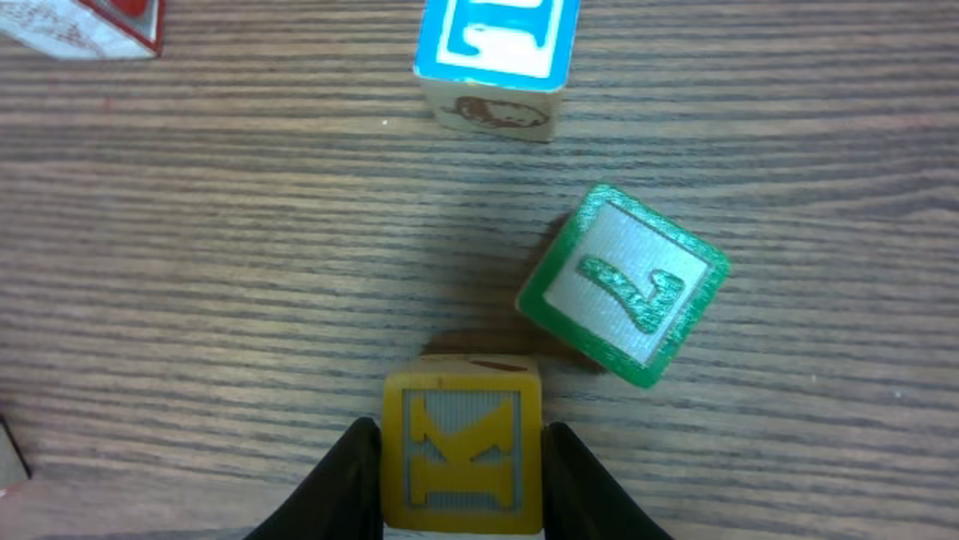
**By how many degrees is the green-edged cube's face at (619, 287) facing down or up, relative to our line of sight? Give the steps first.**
Normal (right, down, forward): [-0.11, -0.04, -0.99]
Result: 0°

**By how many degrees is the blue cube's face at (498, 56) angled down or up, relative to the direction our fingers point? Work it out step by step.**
Normal (right, down, forward): [-0.08, -0.02, -1.00]
Fingers: [0.00, -0.42, 0.91]
Result: 26° up

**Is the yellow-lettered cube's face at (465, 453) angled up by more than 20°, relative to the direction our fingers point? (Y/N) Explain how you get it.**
Normal (right, down, forward): [-0.06, -0.11, -0.99]
Fingers: [0.00, -0.42, 0.91]
Result: Y

